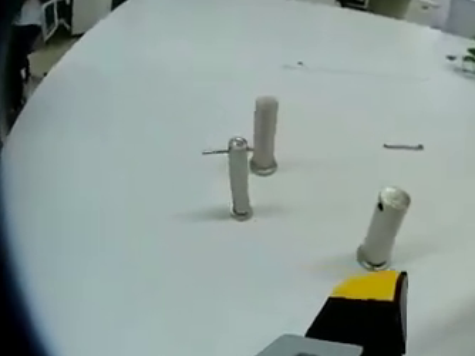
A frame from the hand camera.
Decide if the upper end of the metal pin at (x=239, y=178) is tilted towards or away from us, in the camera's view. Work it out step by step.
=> Ends: upper (x=237, y=137); lower (x=242, y=219)
Axis, lower to upper (right, down, forward): (-0.04, -0.75, -0.66)
Result: Towards us.
